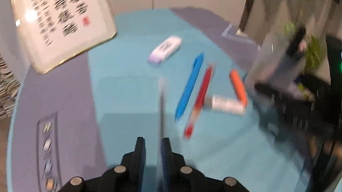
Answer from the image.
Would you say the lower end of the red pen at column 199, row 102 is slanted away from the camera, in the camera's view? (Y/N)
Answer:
N
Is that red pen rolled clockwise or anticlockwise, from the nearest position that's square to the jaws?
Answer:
Clockwise.
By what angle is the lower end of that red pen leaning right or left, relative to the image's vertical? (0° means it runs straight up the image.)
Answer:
20 degrees left.
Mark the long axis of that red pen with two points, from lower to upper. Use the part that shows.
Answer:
column 185, row 138 and column 211, row 65
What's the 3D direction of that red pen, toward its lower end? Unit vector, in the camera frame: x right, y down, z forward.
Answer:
[-0.38, 0.74, -0.55]
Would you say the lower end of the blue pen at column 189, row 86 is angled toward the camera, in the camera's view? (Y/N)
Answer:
Y
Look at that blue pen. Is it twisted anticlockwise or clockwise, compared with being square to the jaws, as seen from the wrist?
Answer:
Clockwise.
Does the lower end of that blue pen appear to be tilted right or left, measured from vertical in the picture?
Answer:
Left.
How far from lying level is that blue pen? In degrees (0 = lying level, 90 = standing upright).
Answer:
1 degree.
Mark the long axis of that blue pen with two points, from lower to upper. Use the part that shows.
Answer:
column 175, row 120 and column 201, row 52
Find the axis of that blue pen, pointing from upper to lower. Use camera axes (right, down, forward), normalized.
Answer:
[-0.35, 0.73, -0.59]
